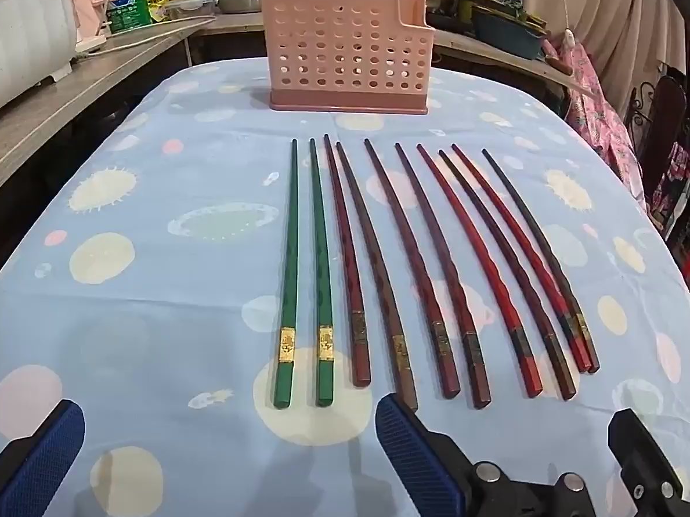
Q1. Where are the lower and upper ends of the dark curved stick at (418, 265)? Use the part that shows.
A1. (453, 397) and (365, 139)

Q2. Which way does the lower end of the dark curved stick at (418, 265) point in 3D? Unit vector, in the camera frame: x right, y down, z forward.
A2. (0.13, 0.71, -0.69)

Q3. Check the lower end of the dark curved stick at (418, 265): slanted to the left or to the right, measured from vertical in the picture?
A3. Right.

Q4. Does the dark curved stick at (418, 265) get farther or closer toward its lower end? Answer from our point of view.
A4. Closer.

